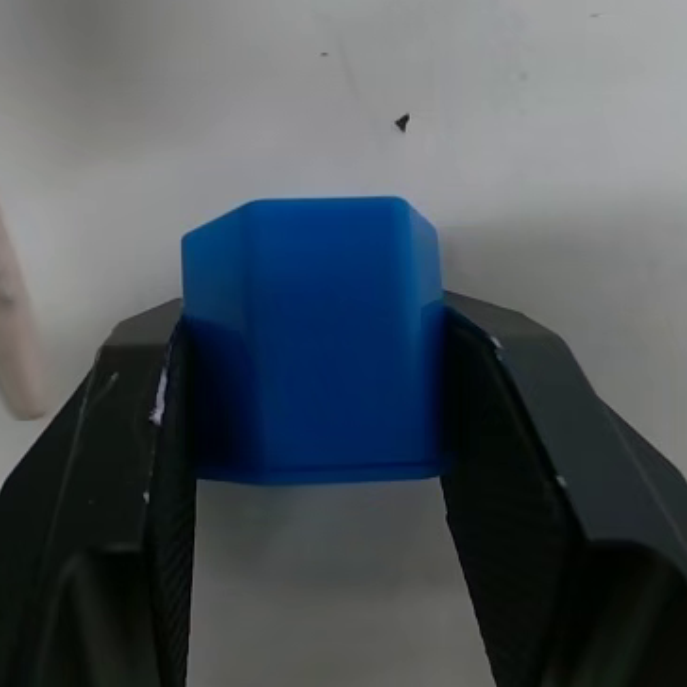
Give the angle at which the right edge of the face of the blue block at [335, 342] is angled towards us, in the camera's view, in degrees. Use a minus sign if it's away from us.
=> -6
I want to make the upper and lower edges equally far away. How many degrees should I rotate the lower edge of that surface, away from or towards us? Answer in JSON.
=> {"turn": "away", "degrees": 2}
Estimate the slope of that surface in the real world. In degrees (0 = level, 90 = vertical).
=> 4 degrees
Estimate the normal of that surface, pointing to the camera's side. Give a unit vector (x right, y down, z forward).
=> x=0.12, y=-0.04, z=-0.99
